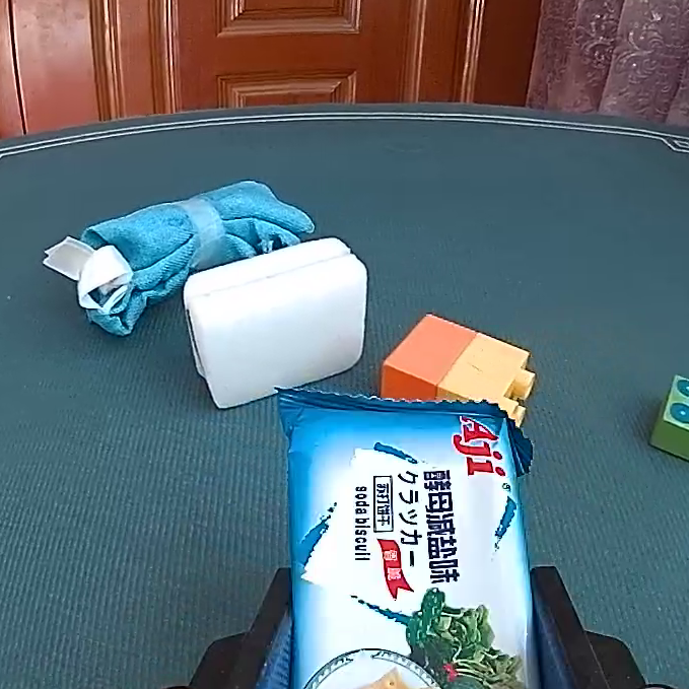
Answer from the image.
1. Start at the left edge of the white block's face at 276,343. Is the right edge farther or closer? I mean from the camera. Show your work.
Normal (right, down, forward): x=0.41, y=0.56, z=-0.72
Result: Farther.
